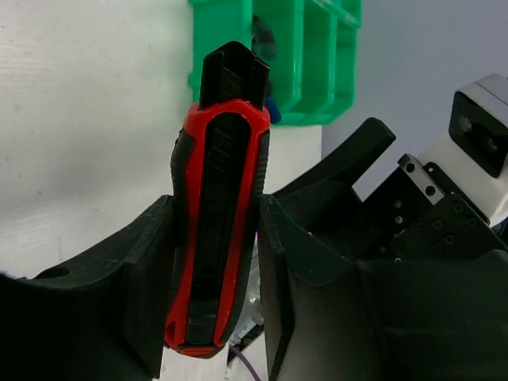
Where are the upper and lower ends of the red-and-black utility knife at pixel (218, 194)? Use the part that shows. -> (234, 41) and (201, 357)
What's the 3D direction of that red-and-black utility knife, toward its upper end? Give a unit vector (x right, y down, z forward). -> (0.13, -0.91, -0.40)
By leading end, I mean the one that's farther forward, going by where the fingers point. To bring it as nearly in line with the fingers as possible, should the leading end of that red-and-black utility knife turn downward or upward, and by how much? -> Turn it downward by 59°
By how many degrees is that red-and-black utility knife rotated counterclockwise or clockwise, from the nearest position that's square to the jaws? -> Clockwise by 8°
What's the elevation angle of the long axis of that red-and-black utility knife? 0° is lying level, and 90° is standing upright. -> 12°
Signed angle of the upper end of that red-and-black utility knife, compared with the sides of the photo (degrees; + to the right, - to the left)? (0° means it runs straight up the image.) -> 6
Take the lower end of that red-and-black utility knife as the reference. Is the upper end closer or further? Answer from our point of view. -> Closer
